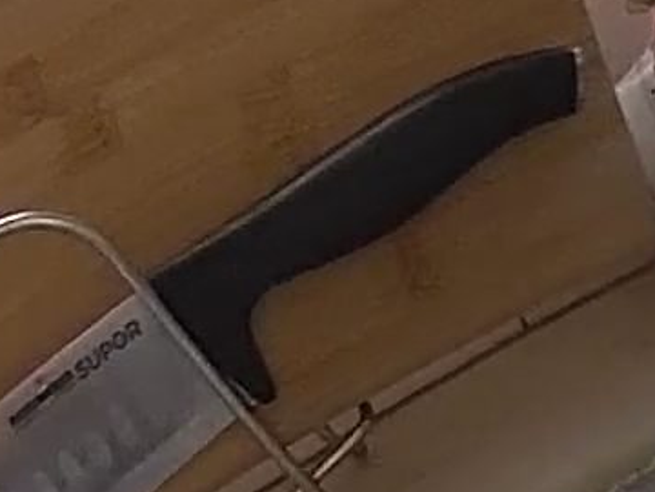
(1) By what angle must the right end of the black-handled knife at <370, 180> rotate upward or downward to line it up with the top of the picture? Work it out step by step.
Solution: Ends: right <577, 54>; left <174, 322>
Result: Turn it 34° down
